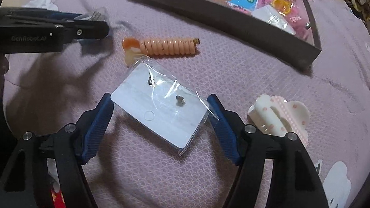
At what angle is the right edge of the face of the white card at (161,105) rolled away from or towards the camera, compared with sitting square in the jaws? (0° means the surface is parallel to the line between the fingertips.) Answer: 2 degrees away
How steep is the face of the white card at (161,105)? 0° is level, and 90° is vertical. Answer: 8 degrees
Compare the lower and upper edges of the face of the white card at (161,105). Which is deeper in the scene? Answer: upper
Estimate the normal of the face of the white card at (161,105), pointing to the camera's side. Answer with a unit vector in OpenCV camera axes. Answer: [0.19, -0.29, -0.94]
